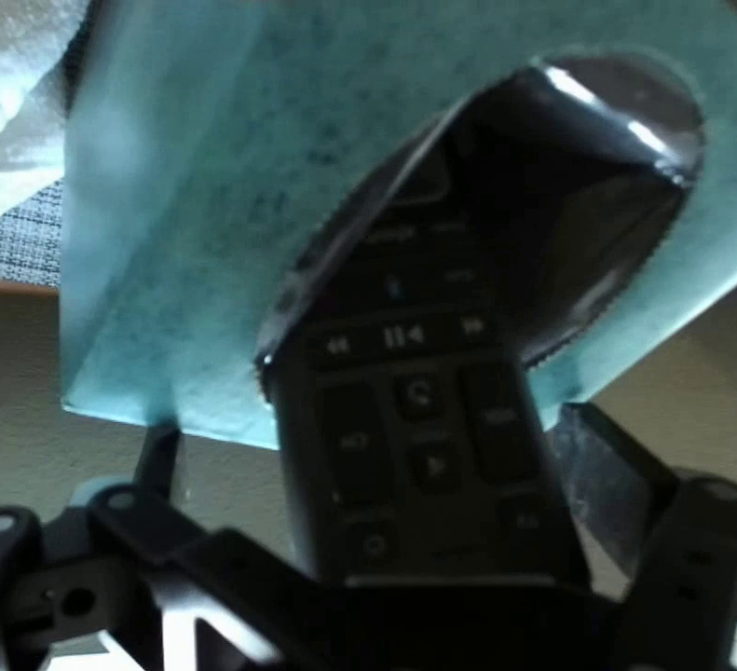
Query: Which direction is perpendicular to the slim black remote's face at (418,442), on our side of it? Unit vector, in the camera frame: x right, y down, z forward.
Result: (0.09, -0.35, -0.93)
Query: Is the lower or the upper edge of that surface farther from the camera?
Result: upper
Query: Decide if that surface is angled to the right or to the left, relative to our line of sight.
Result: right
